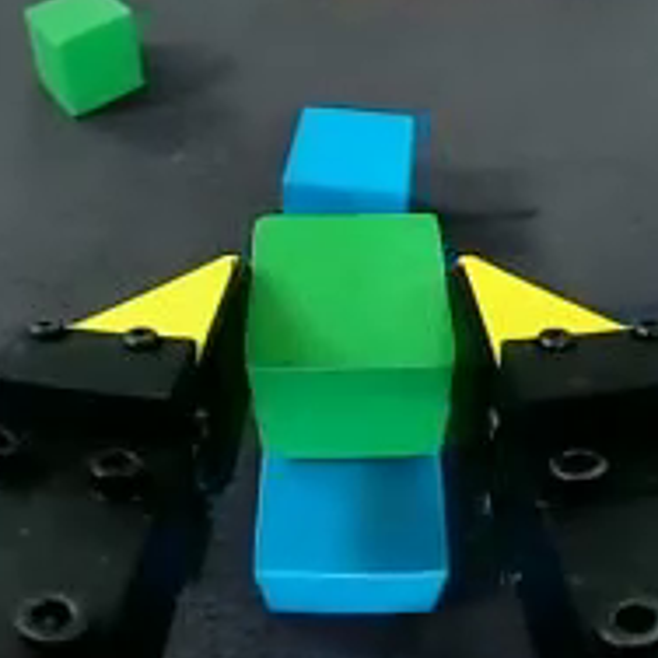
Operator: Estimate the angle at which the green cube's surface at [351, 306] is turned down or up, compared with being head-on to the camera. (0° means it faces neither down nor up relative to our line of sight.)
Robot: up by 38 degrees
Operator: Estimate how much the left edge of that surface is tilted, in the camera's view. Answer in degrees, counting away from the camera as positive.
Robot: 1
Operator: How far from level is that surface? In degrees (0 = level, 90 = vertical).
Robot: 0 degrees
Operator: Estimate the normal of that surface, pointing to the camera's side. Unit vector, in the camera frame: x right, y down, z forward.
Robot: [-0.04, -0.59, -0.81]
